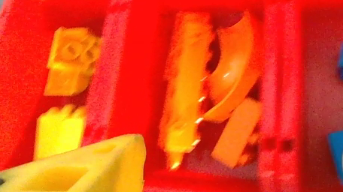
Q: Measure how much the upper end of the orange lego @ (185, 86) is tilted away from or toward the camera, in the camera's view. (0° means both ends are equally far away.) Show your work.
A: Ends: upper (197, 11); lower (172, 169)
Axis, lower to upper (right, down, forward): [0.14, -0.98, 0.12]
Result: Away by 10 degrees.
